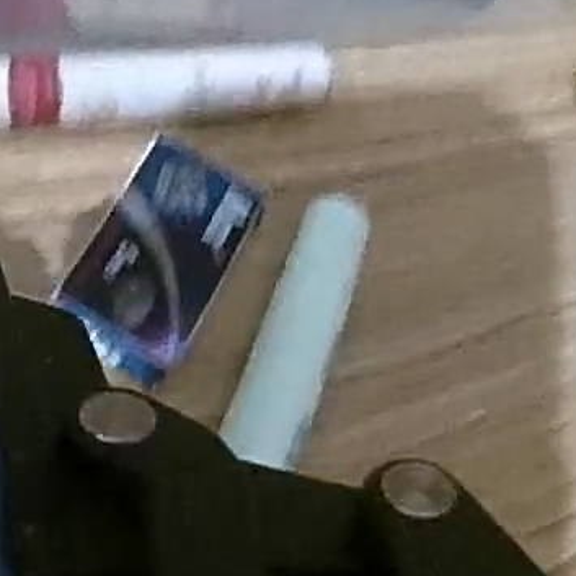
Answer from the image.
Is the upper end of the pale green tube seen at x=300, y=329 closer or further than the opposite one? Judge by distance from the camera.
further
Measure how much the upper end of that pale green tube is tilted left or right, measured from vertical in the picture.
right by 19 degrees
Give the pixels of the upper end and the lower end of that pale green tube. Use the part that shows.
x=343, y=193 and x=250, y=462
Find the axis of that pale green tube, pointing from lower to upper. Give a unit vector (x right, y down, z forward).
x=0.26, y=-0.76, z=0.60
